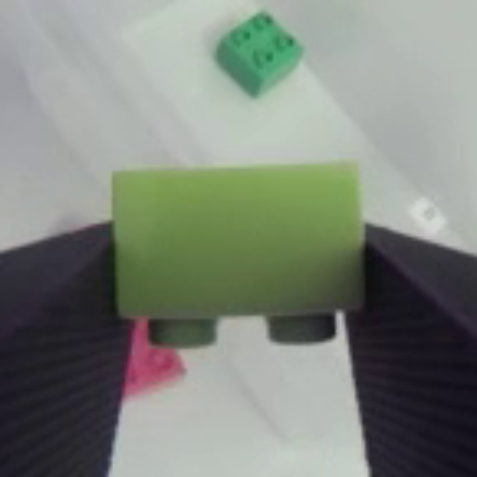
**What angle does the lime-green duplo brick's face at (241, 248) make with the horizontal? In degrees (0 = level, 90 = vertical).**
32°.

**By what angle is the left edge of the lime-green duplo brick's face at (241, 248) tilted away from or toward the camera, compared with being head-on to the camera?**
2° away.

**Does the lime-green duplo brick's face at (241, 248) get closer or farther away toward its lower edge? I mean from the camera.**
Farther away.

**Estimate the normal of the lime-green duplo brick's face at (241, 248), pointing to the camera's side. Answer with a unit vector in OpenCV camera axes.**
x=-0.03, y=0.16, z=-0.99

